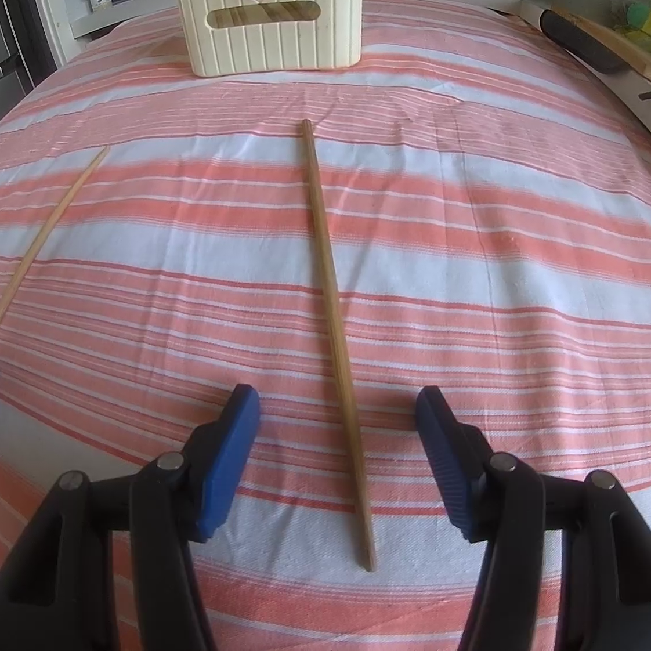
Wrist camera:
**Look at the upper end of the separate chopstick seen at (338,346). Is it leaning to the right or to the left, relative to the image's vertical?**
to the left

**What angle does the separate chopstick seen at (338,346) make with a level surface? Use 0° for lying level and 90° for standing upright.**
1°

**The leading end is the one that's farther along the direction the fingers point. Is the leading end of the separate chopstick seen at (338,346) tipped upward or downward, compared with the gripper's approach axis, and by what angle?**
43° upward

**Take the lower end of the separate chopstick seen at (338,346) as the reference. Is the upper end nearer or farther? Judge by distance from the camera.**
farther

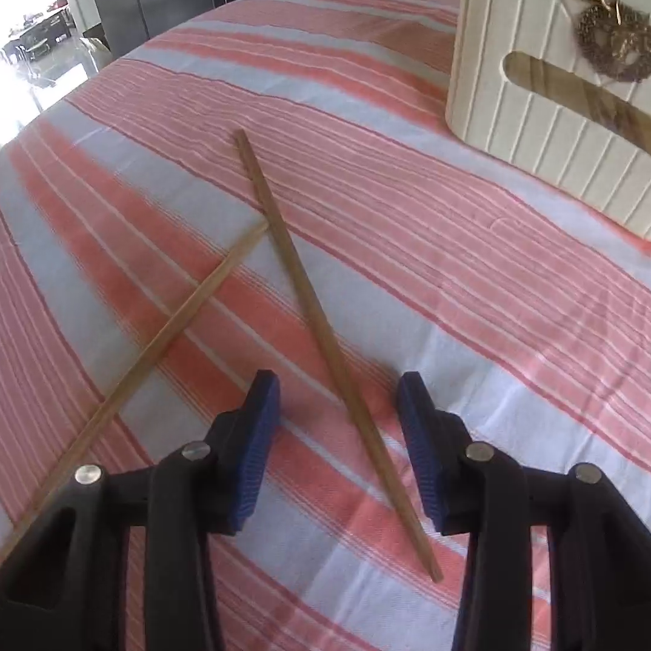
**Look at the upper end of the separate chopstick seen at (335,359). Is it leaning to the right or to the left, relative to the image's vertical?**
to the left

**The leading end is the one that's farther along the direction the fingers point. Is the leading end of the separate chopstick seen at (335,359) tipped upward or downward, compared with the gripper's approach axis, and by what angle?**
42° upward

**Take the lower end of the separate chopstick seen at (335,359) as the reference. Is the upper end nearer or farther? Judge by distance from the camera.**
farther

